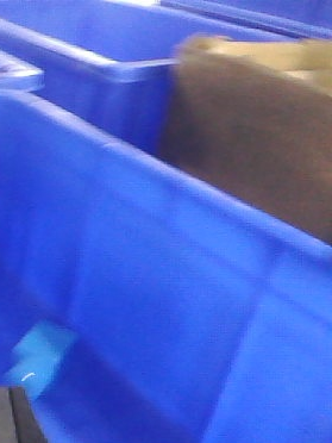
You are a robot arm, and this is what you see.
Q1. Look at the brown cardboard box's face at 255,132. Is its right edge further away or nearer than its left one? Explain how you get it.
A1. Normal (right, down, forward): [-0.78, 0.05, -0.63]
Result: nearer

